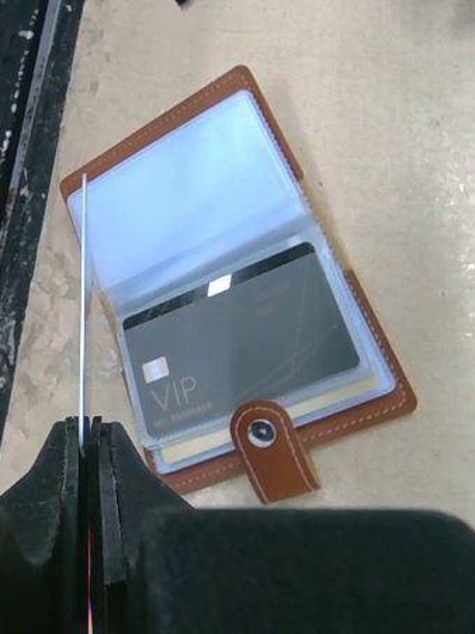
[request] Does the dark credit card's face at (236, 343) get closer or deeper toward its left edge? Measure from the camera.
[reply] Deeper.
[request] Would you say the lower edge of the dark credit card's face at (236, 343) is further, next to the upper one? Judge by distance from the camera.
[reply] Nope.
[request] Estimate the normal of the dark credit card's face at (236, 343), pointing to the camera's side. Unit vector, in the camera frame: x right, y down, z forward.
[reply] [-0.29, -0.29, -0.91]
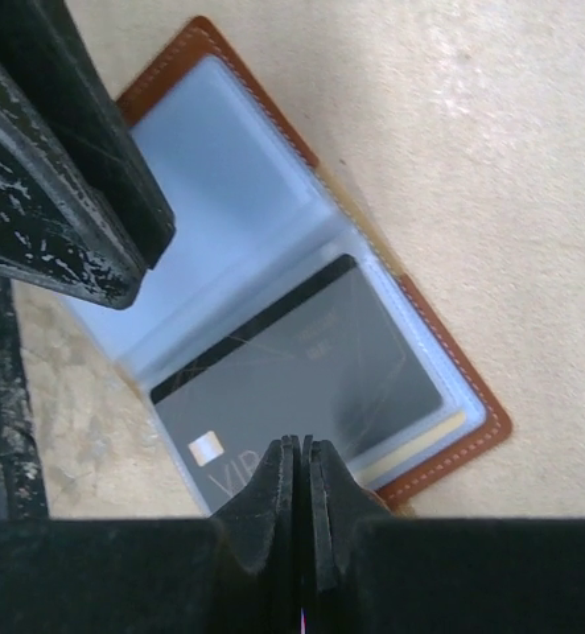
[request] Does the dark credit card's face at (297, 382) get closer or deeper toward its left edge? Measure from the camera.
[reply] Deeper.
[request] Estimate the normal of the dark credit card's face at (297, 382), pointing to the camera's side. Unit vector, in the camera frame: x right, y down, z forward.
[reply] [-0.34, 0.01, -0.94]
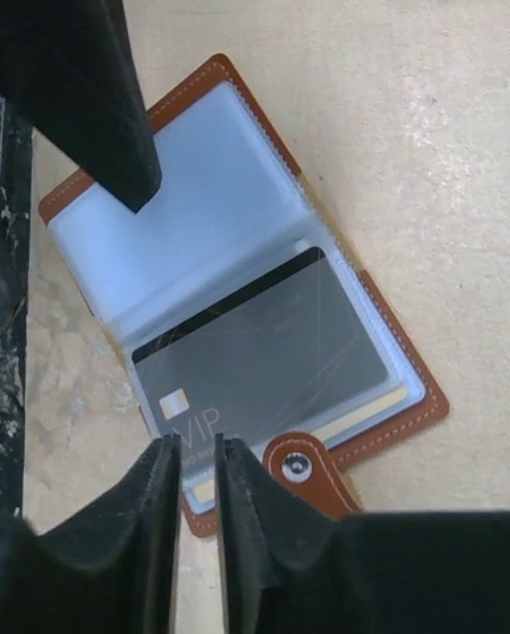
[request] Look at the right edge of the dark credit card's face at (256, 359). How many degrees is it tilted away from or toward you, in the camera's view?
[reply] 18° toward me.
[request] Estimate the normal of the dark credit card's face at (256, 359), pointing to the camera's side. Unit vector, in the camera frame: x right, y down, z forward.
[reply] [-0.32, -0.17, -0.93]
